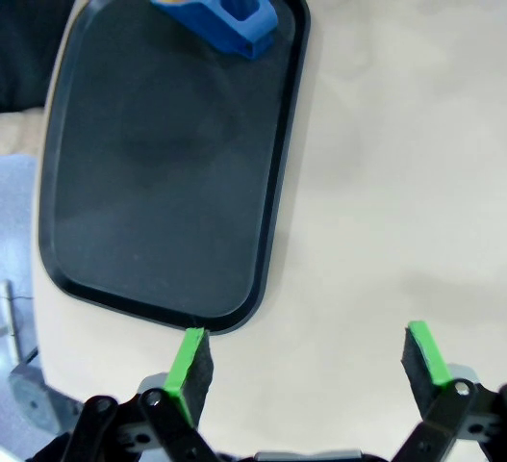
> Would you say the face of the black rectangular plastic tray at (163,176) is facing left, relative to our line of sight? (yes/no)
Yes.
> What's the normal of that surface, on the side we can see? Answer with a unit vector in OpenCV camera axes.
x=-0.20, y=0.13, z=-0.97
